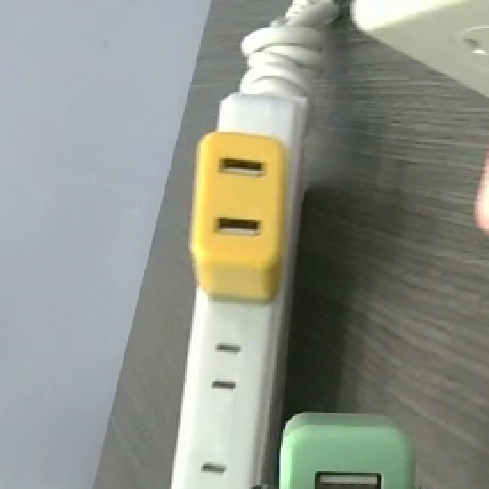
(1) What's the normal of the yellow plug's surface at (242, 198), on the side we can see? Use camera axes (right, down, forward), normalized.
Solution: x=-0.04, y=-0.29, z=-0.96
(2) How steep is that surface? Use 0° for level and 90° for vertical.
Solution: 63°
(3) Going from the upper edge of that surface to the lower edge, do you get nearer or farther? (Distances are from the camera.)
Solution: nearer
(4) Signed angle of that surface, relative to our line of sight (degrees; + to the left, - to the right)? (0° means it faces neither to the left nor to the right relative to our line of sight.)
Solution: 3
